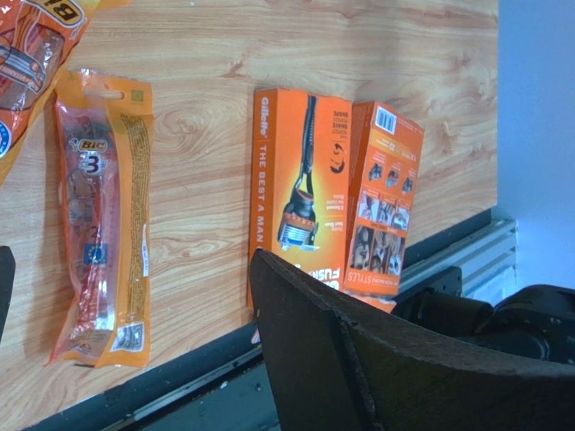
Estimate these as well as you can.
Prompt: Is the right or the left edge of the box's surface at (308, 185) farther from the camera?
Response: right

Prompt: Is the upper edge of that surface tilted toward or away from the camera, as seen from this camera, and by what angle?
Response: 5° toward

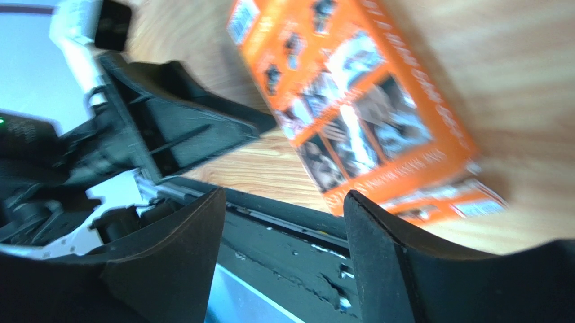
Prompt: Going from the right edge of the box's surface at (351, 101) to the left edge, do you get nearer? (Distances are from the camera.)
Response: no

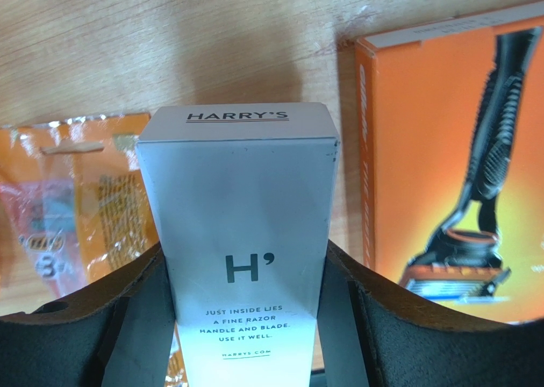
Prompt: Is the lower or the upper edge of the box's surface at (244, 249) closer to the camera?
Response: upper

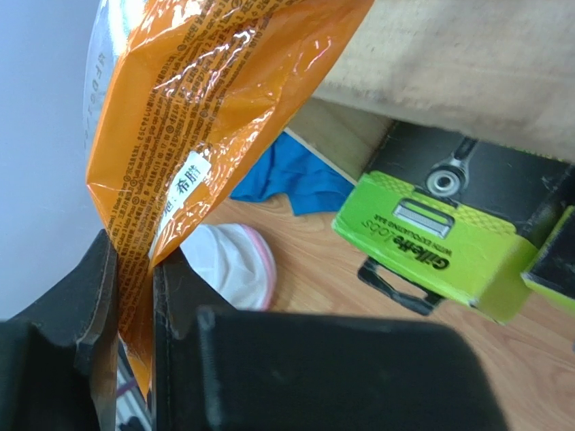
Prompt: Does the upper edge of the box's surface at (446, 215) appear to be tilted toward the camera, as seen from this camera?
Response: no

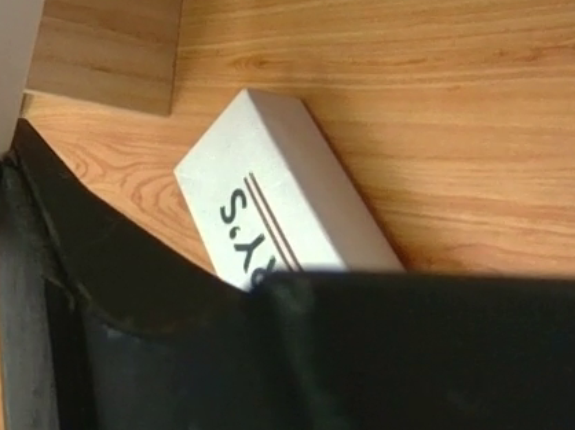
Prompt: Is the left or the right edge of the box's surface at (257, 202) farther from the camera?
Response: left

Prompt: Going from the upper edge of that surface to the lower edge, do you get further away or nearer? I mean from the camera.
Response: nearer

